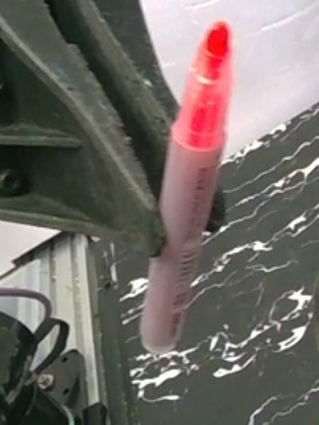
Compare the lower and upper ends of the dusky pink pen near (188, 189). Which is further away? The lower end
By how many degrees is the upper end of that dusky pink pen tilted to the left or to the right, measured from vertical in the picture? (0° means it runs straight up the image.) 11° to the right
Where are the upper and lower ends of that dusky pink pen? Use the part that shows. (220, 22) and (157, 353)
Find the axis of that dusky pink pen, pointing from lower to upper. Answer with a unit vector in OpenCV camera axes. (0.11, -0.69, -0.72)
